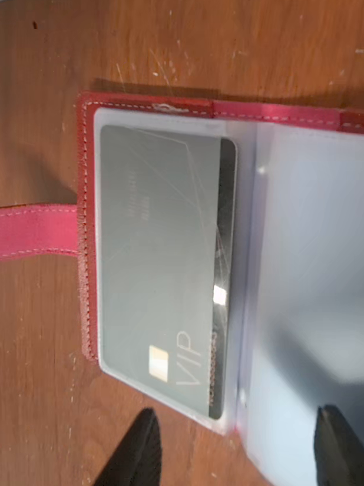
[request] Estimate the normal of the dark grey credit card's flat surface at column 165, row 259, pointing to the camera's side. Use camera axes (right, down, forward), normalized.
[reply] [-0.61, 0.24, -0.75]
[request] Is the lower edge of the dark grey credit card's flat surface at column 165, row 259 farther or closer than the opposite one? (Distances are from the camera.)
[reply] farther
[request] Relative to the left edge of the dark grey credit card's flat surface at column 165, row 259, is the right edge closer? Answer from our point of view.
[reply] yes
